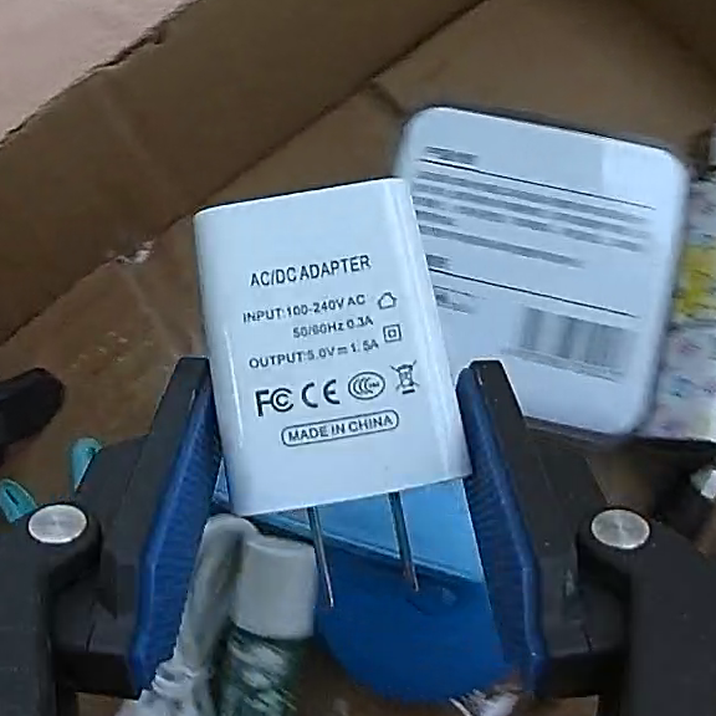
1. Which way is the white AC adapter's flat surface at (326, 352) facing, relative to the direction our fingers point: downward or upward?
upward
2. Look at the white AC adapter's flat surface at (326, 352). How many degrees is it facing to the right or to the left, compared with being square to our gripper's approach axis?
0 deg
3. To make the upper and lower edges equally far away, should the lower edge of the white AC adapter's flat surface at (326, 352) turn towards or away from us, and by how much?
turn it away from us by 8 deg
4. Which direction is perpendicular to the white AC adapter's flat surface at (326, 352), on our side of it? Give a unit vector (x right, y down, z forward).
[0.03, -0.13, -0.99]
